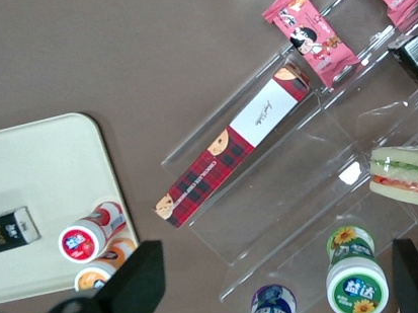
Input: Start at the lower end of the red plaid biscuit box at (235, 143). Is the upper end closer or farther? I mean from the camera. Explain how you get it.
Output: Ends: upper (300, 71); lower (166, 221)
Axis, lower to upper (right, down, forward): [0.59, -0.69, -0.42]
Result: closer
